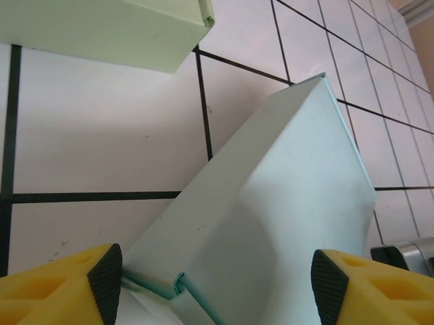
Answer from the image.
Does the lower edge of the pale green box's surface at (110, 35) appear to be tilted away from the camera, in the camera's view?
Yes
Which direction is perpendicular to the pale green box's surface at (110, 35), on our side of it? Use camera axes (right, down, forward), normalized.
[0.24, 0.94, -0.24]
